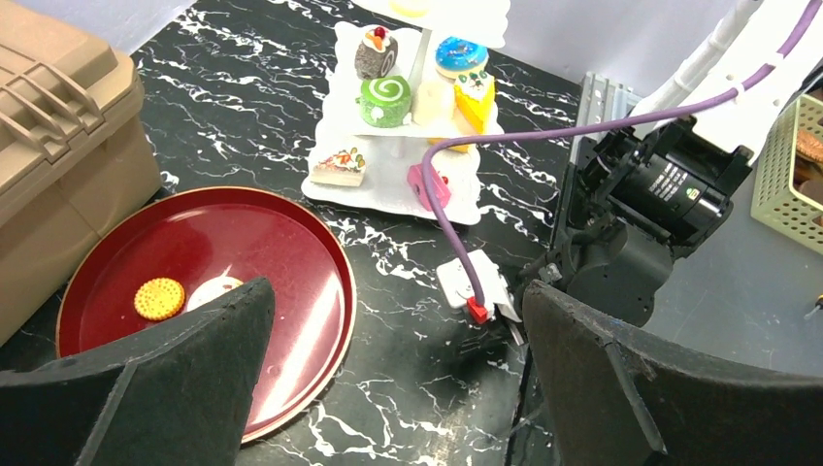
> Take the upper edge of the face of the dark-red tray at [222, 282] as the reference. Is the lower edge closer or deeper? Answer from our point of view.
Closer
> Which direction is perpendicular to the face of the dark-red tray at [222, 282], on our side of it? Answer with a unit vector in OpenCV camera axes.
[0.19, -0.51, -0.84]
